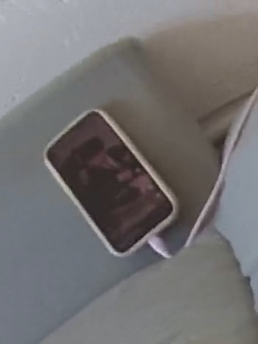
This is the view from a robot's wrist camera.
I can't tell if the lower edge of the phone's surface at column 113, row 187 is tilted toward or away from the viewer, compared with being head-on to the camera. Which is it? Toward
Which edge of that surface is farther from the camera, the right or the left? Left
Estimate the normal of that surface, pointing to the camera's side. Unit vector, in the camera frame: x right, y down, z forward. (-0.33, -0.25, -0.91)
